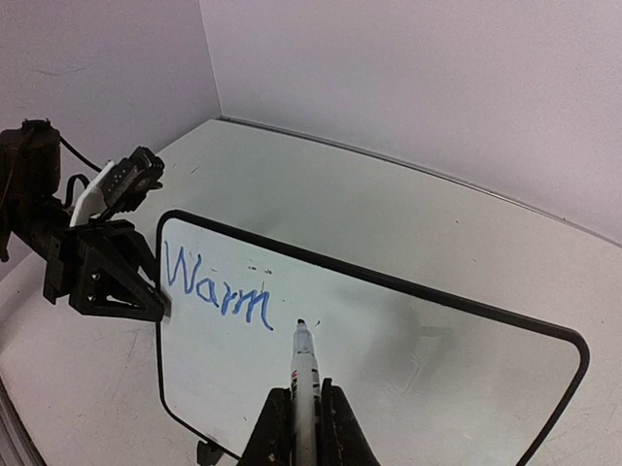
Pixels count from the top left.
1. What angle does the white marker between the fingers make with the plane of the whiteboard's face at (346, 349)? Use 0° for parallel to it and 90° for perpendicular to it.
68°
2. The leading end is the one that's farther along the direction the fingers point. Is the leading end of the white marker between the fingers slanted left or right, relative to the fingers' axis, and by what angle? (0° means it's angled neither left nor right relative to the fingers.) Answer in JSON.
{"direction": "left", "degrees": 1}
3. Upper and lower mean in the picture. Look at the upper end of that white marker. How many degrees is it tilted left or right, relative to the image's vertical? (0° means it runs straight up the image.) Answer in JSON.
{"direction": "left", "degrees": 2}
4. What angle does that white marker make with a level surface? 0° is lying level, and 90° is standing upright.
38°
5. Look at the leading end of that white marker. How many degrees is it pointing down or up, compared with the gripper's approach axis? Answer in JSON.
{"direction": "down", "degrees": 20}
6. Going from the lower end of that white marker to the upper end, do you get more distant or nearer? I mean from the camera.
More distant
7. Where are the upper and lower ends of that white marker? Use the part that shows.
(303, 319) and (307, 465)
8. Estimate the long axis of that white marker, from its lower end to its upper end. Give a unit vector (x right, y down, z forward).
[-0.03, -0.10, 0.99]
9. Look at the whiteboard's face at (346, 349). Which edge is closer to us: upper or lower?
The upper edge
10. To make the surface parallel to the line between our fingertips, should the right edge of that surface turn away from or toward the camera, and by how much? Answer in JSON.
{"turn": "away", "degrees": 21}
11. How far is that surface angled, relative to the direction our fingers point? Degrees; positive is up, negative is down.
16
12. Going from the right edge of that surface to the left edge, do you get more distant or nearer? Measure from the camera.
More distant
